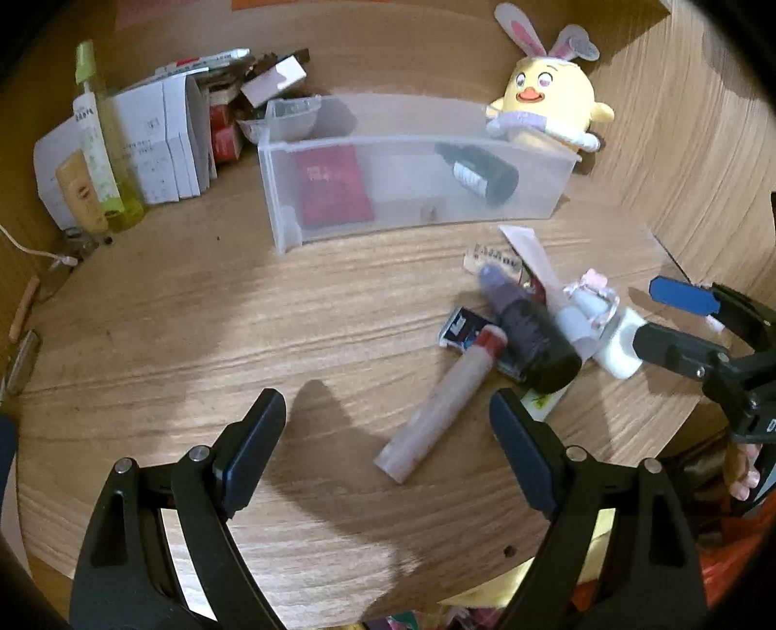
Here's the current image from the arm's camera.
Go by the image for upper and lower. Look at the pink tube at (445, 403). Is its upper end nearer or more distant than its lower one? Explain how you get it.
Ends: upper (499, 327); lower (385, 473)
Axis, lower to upper (right, down, forward): [0.65, -0.66, 0.38]
Result: more distant
